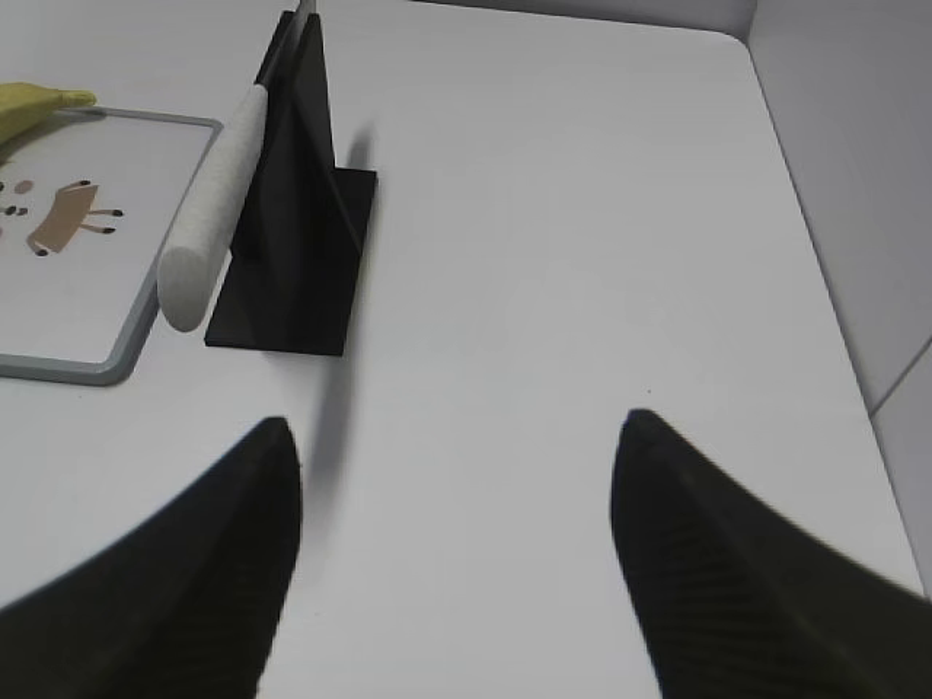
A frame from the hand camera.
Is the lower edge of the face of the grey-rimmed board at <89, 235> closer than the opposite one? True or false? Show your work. Normal (right, down, forward): [0.07, -0.57, -0.82]
Result: True
